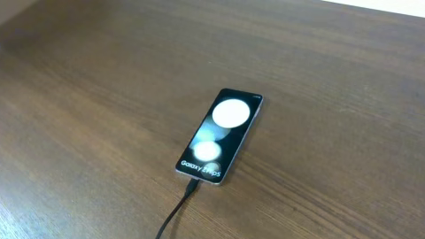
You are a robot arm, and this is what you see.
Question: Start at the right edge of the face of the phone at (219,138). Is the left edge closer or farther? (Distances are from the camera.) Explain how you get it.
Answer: Normal (right, down, forward): [-0.16, -0.66, -0.73]
Result: farther

